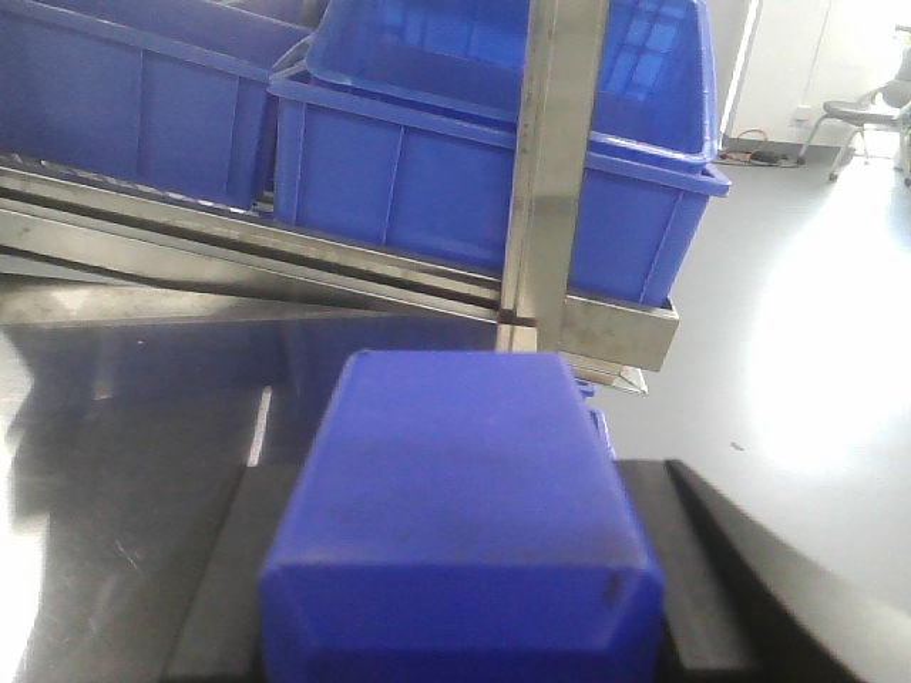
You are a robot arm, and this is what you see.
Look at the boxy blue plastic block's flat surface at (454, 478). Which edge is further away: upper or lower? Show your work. Normal (right, down, forward): (-0.02, -0.92, -0.39)
Result: upper
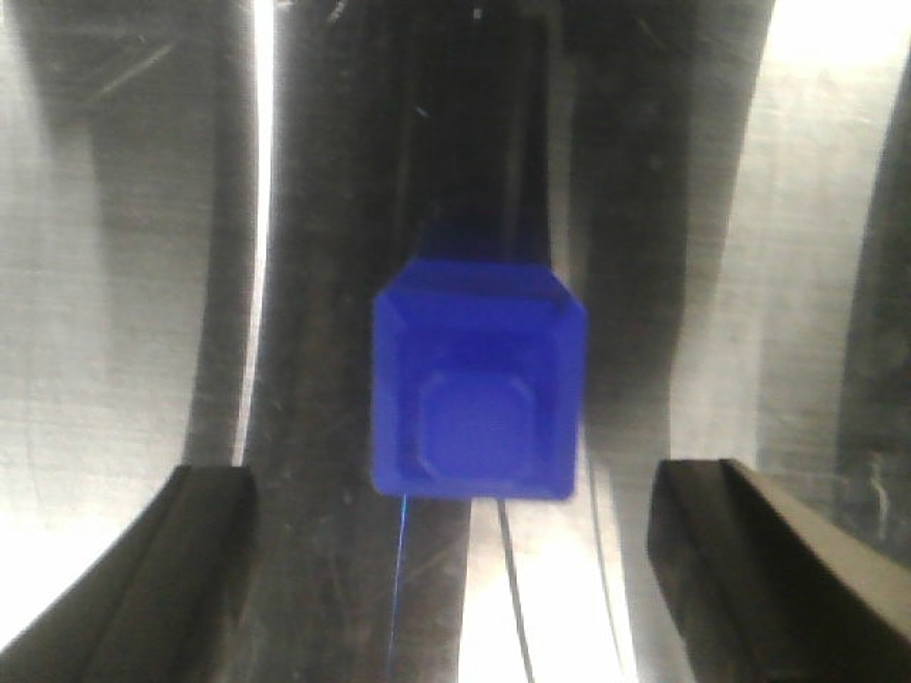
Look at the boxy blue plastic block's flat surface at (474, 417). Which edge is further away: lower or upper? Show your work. Normal (right, down, forward): (-0.03, 0.17, -0.98)
Result: lower
